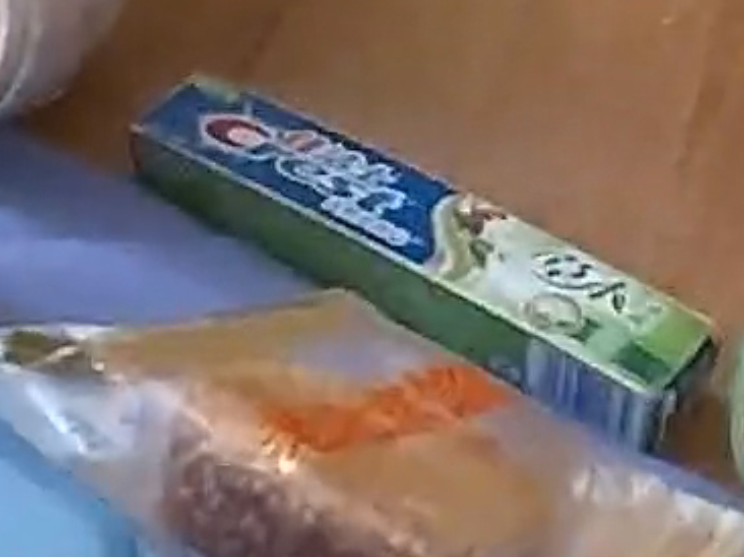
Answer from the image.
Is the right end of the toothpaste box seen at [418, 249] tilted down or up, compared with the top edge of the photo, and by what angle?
28 deg down.
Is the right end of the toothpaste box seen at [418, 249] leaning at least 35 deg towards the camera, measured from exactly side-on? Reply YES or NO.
NO
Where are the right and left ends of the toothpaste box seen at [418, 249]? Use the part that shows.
[689, 398] and [141, 111]
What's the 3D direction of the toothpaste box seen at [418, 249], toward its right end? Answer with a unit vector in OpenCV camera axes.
x=0.80, y=0.43, z=-0.41
